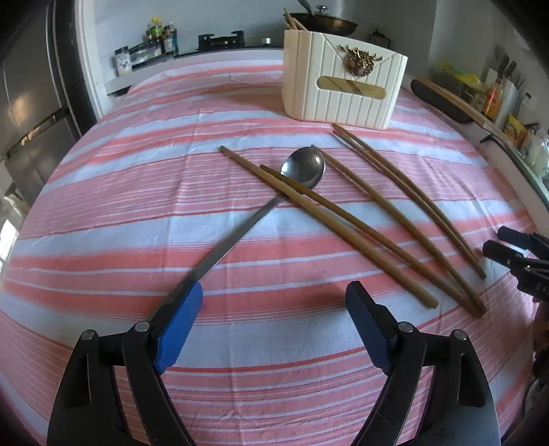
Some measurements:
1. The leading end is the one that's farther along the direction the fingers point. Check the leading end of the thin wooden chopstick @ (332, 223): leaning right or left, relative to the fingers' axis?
left
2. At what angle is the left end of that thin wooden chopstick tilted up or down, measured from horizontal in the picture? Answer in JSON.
{"direction": "up", "degrees": 36}
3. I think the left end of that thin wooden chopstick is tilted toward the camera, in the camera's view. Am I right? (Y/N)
N
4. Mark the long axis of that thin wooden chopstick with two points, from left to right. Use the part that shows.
(220, 147) and (436, 307)
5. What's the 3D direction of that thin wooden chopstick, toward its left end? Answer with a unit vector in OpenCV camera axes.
x=-0.72, y=-0.57, z=0.40
